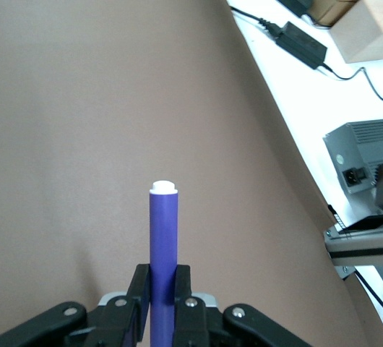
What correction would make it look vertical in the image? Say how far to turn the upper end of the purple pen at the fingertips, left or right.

Turn it 1 degree left.

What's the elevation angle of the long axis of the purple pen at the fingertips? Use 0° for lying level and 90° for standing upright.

19 degrees.

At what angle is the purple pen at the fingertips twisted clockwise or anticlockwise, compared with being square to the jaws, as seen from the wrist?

2 degrees clockwise.

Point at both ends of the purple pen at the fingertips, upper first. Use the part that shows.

column 165, row 181 and column 161, row 346

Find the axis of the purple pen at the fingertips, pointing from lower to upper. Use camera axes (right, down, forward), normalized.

[0.02, -1.00, 0.01]

